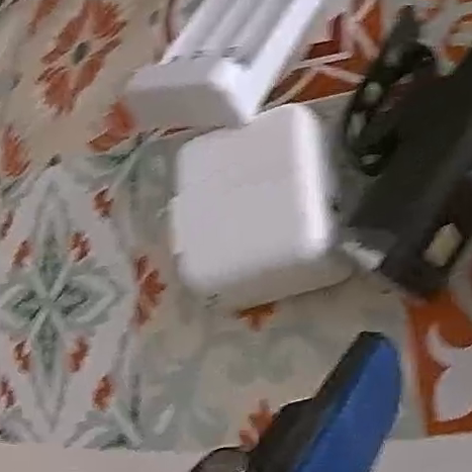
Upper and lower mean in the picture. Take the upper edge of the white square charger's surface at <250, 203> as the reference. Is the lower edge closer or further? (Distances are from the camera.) Closer.
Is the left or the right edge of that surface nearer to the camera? Right.
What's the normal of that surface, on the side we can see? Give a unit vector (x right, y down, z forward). [-0.49, -0.25, -0.83]
